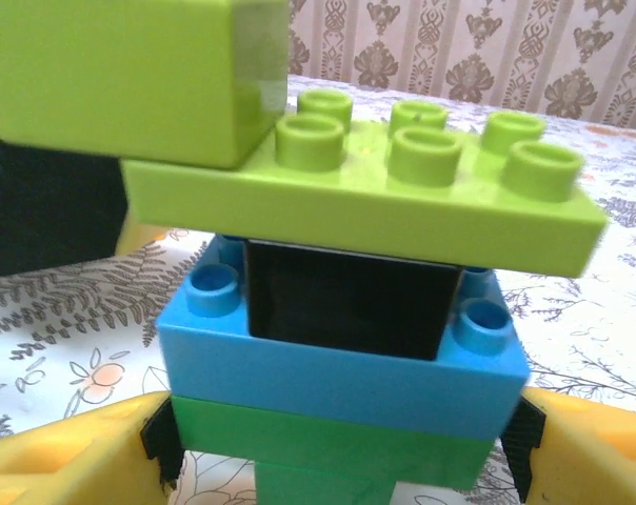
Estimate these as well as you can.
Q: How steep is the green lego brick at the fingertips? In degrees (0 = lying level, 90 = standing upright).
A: 2°
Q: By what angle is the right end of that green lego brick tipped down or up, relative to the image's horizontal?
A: 9° down
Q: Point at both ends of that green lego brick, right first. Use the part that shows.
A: <492, 471> and <165, 421>
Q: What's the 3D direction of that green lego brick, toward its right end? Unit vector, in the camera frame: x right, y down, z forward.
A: x=0.99, y=0.15, z=-0.05
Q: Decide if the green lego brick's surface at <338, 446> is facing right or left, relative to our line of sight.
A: Left
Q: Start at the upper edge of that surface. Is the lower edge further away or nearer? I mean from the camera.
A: Further away
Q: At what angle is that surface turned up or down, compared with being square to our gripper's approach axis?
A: 7° down
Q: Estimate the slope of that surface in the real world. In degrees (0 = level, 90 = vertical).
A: 89°
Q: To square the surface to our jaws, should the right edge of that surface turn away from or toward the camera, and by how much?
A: Turn it 5° away from the camera
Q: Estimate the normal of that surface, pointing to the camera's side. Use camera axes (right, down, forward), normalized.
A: x=-0.13, y=0.53, z=-0.84
